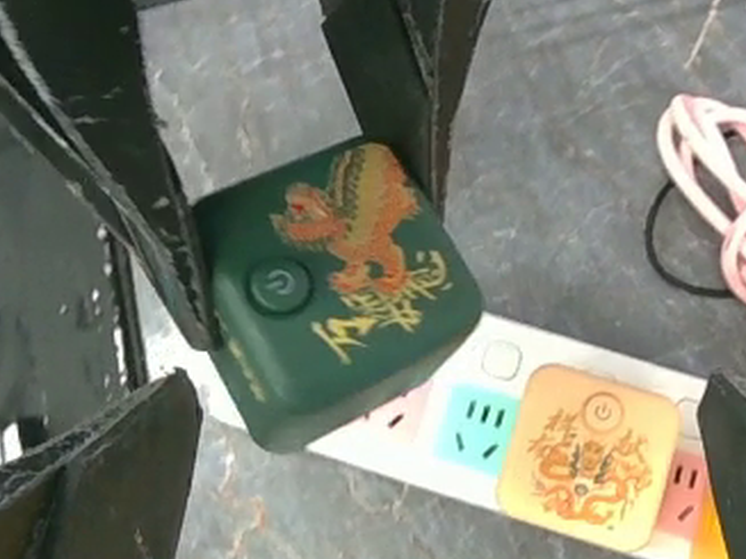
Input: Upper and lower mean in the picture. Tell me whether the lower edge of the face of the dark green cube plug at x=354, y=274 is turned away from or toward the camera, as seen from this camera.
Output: Toward
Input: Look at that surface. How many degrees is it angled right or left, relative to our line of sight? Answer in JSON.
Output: {"direction": "right", "degrees": 10}
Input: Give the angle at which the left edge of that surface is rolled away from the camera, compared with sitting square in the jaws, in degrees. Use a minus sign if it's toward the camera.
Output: -16
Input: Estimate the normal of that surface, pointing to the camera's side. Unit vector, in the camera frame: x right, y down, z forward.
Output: [0.18, -0.32, -0.93]
